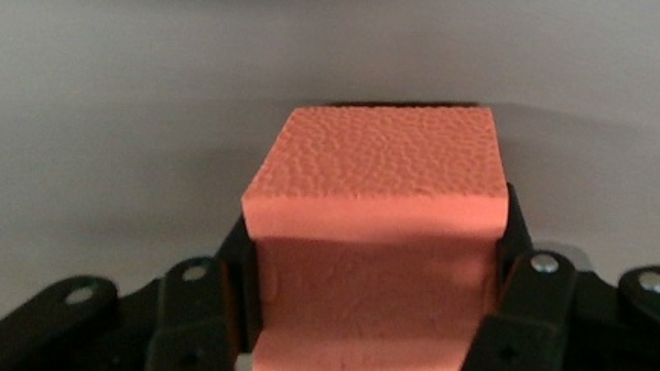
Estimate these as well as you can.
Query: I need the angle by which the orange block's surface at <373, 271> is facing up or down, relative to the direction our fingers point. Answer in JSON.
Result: {"direction": "down", "degrees": 5}
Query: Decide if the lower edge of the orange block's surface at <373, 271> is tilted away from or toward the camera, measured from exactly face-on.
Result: Away
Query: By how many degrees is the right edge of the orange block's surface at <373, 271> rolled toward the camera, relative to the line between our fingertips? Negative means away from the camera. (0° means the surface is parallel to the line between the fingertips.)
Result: 1
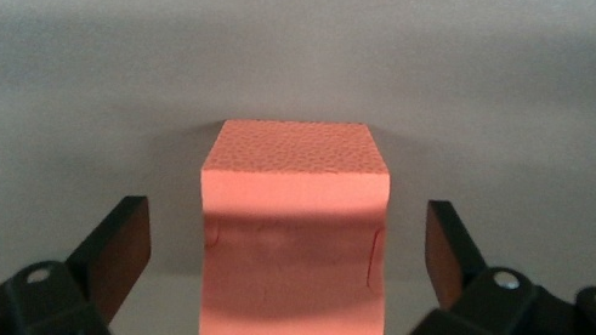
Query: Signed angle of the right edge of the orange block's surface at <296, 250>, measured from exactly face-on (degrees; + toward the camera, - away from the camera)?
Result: 0
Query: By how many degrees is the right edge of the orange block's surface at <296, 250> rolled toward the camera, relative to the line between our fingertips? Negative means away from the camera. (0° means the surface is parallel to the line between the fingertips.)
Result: -3
